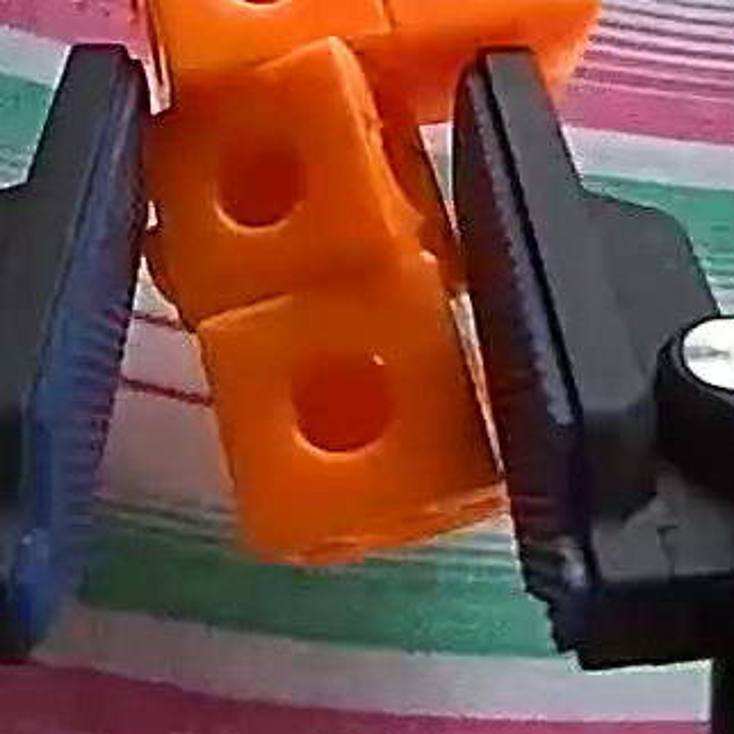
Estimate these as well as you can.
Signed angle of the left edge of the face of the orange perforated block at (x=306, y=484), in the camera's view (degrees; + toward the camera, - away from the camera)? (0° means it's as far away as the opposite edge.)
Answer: 0
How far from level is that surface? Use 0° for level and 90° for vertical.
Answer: 23°
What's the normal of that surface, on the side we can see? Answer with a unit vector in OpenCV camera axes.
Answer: x=0.05, y=-0.01, z=-1.00
